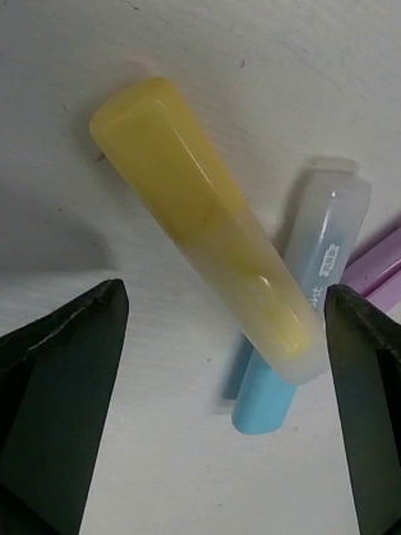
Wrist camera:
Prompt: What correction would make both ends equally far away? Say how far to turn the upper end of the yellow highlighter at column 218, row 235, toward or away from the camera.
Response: turn it away from the camera by 37°

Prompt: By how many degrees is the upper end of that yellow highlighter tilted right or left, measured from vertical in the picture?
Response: left by 36°

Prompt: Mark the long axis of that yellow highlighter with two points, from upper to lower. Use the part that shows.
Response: column 117, row 93 and column 318, row 374

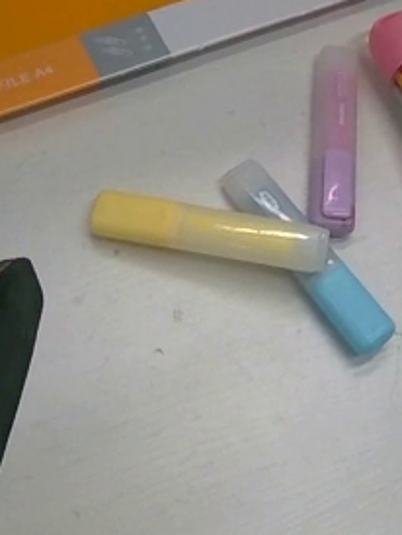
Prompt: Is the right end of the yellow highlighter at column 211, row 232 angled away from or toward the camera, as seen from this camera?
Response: toward the camera

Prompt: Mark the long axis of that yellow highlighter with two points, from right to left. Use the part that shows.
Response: column 328, row 254 and column 91, row 210

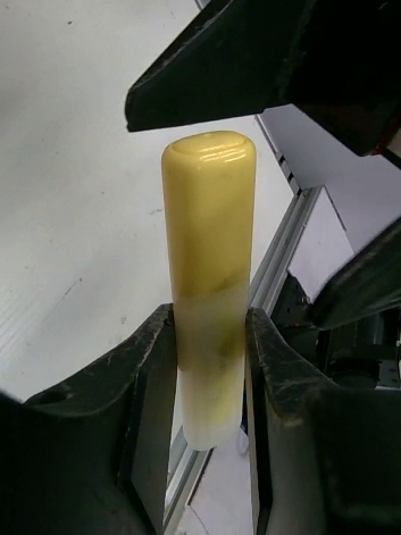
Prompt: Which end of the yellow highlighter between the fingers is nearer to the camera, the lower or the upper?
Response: the upper end

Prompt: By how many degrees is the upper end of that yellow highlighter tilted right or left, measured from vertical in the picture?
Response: left by 1°

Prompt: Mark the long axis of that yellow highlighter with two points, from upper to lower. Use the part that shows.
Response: column 206, row 132 and column 212, row 449

